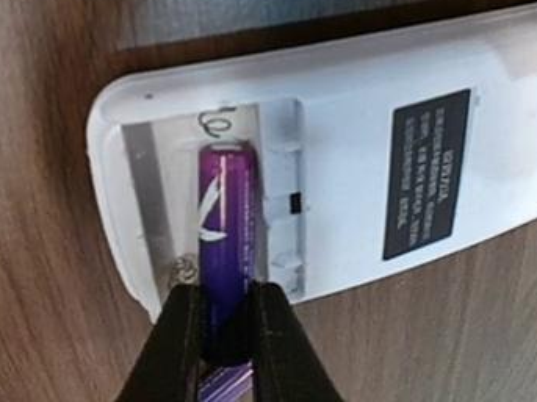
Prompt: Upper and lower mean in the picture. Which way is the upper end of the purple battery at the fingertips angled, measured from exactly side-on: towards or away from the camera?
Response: Towards.

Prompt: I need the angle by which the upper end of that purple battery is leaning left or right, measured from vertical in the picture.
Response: 1° right.

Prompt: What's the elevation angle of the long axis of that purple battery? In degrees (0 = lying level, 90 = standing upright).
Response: 16°.

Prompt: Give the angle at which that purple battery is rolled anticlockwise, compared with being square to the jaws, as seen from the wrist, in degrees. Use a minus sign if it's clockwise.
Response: -1

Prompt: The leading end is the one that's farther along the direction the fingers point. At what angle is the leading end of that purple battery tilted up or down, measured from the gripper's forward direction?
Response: 67° up.

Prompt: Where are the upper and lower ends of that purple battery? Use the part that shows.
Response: (227, 143) and (225, 365)

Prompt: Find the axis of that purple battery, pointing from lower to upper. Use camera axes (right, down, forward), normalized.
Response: [0.02, -0.94, -0.34]

